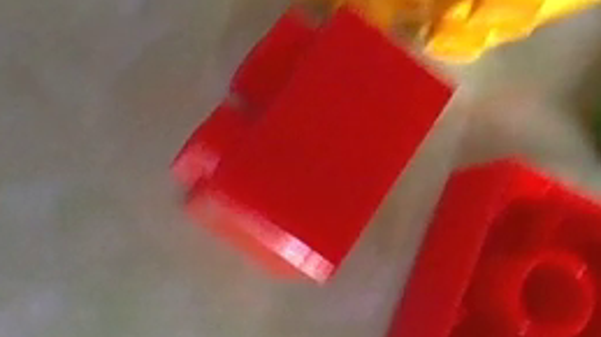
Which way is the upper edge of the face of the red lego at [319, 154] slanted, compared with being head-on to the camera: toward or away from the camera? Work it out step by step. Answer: Normal (right, down, forward): x=0.23, y=-0.13, z=-0.96
Result: away
